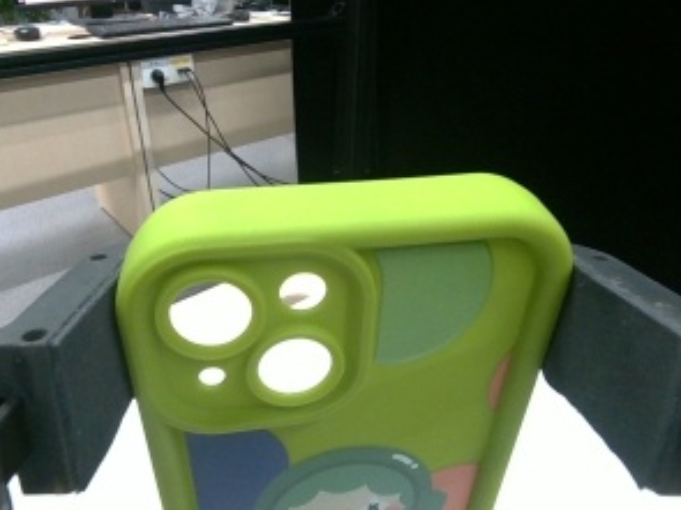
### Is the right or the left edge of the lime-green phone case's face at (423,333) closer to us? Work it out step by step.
Normal (right, down, forward): (0.20, 0.45, -0.87)
Result: the left edge

